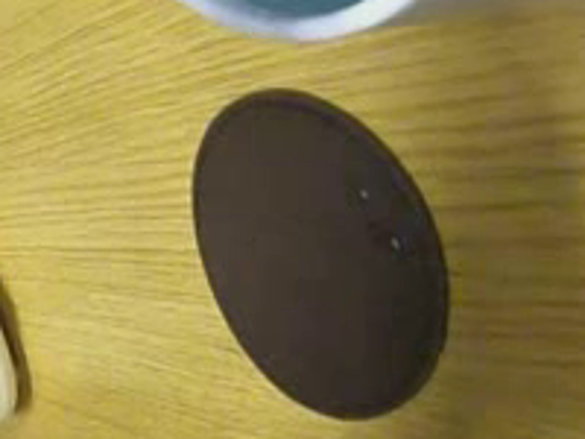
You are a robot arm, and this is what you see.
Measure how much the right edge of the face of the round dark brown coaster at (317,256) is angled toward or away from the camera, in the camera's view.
toward the camera by 45 degrees

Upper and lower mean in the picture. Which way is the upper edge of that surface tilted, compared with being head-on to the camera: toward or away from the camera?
toward the camera

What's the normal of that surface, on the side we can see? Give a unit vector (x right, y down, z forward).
(-0.69, 0.26, -0.67)

